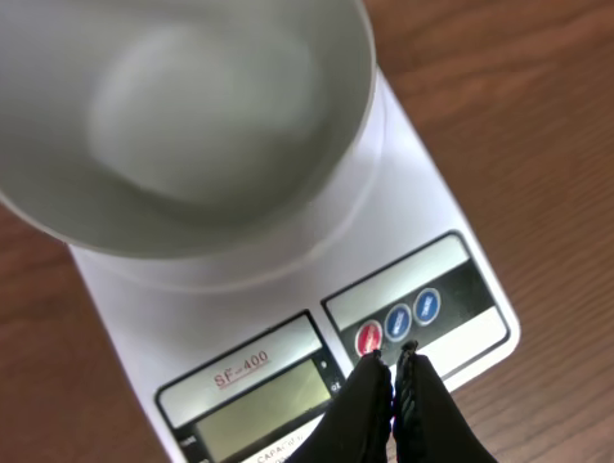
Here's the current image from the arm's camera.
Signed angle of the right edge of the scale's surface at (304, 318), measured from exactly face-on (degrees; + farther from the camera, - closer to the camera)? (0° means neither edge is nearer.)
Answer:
-4
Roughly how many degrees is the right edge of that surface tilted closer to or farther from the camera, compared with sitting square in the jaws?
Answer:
Farther from the camera by 9 degrees
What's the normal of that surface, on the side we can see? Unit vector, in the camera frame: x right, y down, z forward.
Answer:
x=-0.06, y=-0.10, z=-0.99
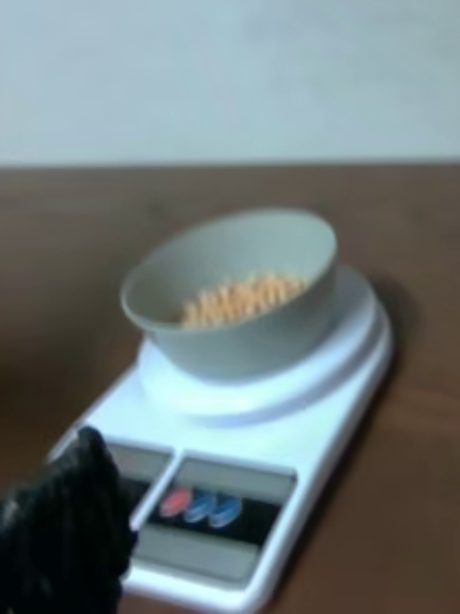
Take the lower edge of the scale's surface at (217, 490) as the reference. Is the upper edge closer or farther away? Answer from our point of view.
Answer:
Farther away
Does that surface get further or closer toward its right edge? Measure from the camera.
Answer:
Closer
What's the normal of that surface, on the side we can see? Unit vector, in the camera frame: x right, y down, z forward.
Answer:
x=-0.34, y=-0.75, z=-0.57
